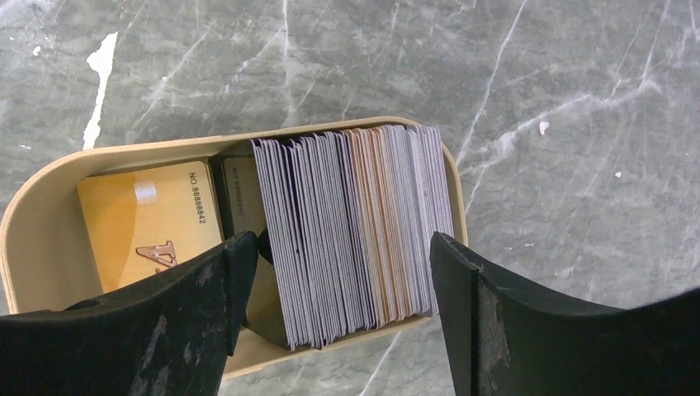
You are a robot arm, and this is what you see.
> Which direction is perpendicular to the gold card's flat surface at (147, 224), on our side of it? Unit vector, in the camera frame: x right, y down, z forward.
x=0.29, y=0.06, z=-0.96
